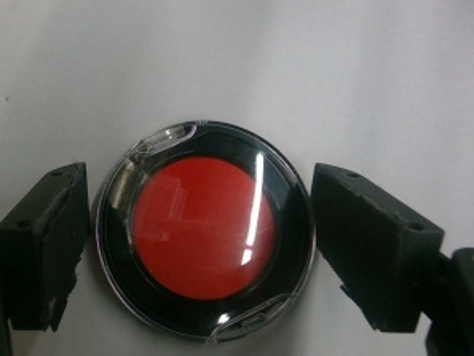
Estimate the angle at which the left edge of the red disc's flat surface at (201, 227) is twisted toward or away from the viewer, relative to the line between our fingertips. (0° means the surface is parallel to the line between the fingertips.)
0°

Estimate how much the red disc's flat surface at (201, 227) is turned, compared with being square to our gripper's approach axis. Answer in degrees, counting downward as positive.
-31

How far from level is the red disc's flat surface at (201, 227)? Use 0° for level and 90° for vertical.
2°

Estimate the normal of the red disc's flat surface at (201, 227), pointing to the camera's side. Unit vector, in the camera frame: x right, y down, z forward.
[0.19, -0.20, -0.96]

